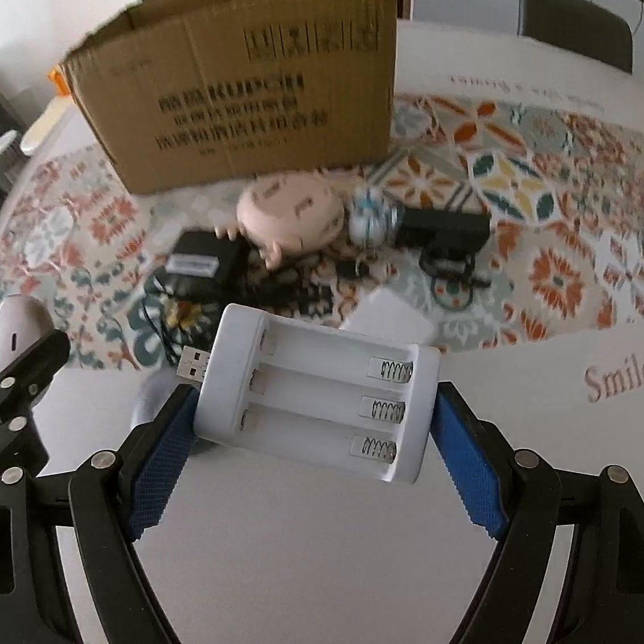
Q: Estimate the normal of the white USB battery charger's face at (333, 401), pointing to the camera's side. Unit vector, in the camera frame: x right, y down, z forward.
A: [0.02, -0.24, -0.97]
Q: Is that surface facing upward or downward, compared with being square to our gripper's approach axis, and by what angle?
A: 33 degrees upward
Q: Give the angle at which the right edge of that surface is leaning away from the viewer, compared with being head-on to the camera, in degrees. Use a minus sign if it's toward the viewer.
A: 3
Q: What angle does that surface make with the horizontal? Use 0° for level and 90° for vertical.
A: 10 degrees
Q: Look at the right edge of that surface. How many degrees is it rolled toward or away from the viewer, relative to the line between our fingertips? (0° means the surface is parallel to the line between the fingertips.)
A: 0 degrees
